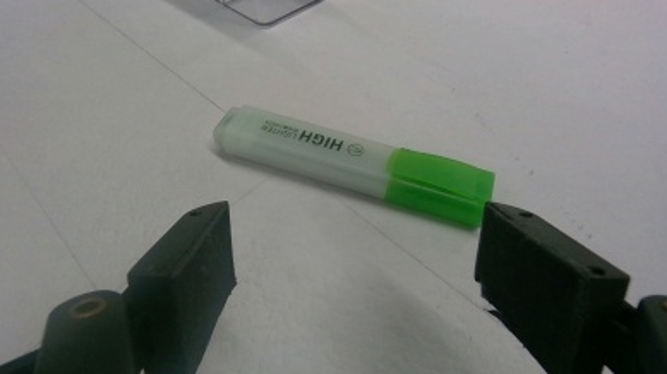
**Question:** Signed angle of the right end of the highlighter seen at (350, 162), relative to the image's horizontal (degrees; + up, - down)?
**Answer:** -16

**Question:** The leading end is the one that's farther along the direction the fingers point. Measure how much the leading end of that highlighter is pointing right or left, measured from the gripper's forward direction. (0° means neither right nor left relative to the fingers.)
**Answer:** left by 72 degrees

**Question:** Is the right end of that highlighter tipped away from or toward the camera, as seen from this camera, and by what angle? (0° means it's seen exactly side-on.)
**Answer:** toward by 12 degrees

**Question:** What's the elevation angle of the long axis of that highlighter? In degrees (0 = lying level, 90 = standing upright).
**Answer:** 1 degree

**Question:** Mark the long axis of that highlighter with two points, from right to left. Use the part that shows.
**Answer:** (489, 202) and (215, 124)

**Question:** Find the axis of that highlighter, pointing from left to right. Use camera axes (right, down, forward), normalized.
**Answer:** [0.94, 0.29, -0.21]

